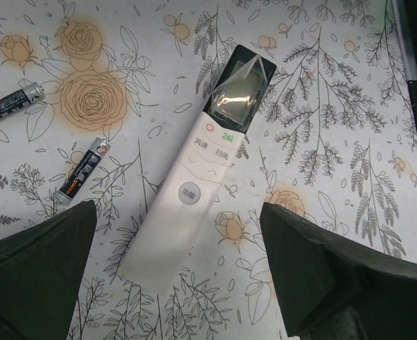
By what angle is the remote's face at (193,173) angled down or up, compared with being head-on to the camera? 9 degrees up
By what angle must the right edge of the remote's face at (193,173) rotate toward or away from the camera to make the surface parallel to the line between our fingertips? turn it 7 degrees toward the camera
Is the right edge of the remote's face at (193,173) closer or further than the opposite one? further
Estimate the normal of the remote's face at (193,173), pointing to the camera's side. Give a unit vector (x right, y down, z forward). x=0.21, y=-0.17, z=-0.96
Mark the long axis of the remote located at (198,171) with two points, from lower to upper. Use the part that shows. (138,285) and (259,54)
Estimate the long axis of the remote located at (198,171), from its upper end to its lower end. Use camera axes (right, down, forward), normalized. x=-0.44, y=0.86, z=-0.25
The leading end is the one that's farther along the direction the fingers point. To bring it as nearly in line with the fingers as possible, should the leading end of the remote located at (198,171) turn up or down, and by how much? turn it 27 degrees down
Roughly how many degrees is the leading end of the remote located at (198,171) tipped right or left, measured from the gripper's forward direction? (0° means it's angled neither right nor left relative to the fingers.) 30 degrees right
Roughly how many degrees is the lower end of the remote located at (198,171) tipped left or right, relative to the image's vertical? 28 degrees left
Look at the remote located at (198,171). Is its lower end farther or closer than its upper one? closer
